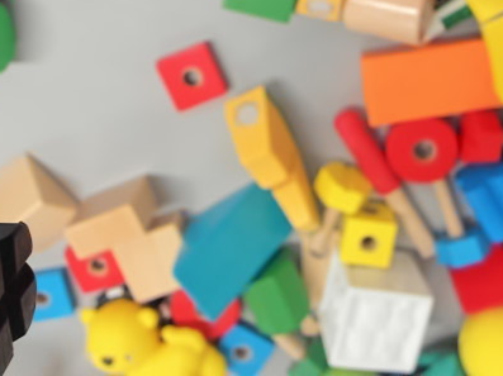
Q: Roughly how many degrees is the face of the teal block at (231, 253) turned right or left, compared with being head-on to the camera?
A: right by 31°
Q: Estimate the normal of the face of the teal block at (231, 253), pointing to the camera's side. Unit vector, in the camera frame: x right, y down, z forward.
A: (0.53, -0.08, -0.84)
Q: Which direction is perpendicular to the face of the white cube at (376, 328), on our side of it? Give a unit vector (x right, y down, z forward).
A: (0.05, 0.46, -0.89)
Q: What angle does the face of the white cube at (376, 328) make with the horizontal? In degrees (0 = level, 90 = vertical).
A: 7°
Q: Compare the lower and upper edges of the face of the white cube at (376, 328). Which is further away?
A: lower
